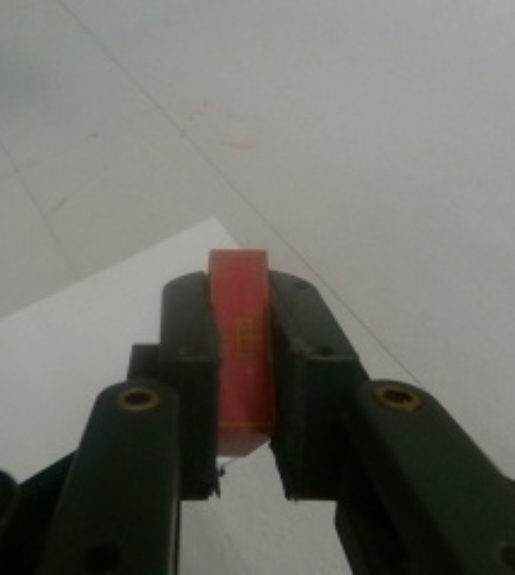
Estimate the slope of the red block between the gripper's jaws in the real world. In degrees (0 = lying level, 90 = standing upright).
10 deg

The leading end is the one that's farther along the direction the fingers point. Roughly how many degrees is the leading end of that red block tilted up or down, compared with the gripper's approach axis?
47 deg up

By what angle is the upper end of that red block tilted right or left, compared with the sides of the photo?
2 deg left

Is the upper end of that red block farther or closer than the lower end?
farther

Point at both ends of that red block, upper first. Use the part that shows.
(241, 249) and (248, 456)

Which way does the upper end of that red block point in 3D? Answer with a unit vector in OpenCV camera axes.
[-0.04, -0.91, 0.41]

